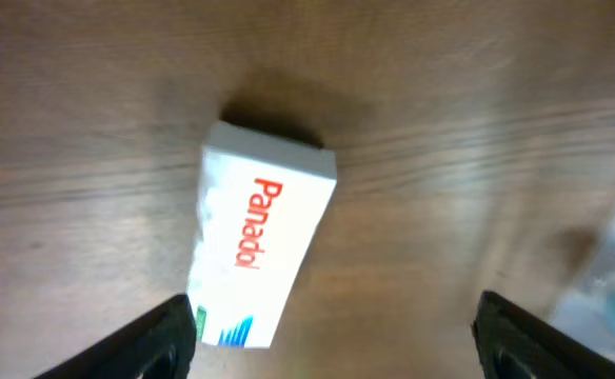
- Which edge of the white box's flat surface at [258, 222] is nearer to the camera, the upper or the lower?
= upper
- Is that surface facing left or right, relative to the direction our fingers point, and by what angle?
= 7° right
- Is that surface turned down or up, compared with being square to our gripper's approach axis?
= down
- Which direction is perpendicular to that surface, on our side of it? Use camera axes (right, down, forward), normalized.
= [0.04, 0.56, -0.83]
